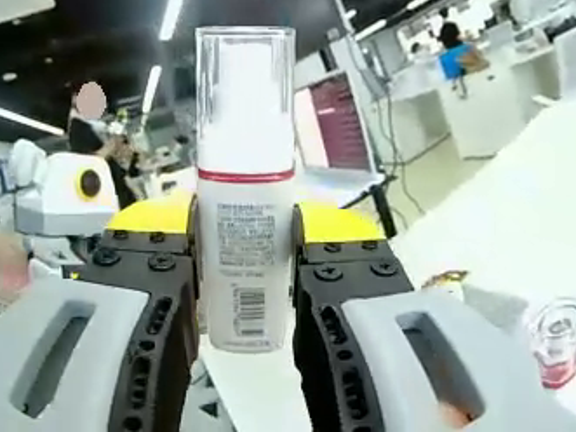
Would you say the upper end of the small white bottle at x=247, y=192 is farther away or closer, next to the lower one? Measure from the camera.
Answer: closer
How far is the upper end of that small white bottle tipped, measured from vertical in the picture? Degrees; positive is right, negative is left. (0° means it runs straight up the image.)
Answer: -1
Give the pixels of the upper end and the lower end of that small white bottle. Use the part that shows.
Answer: x=243, y=28 and x=251, y=352
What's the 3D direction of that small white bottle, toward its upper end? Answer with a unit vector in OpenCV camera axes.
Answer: (0.00, -0.91, -0.40)
